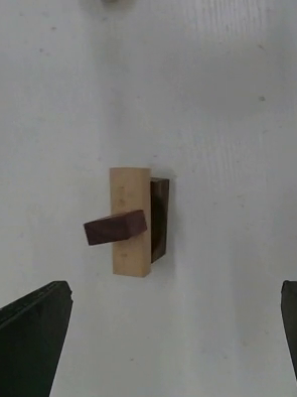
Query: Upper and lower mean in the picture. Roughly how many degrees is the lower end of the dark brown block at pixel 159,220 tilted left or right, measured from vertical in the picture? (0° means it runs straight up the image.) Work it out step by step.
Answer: Ends: lower 157,262; upper 161,177
Result: 2 degrees left
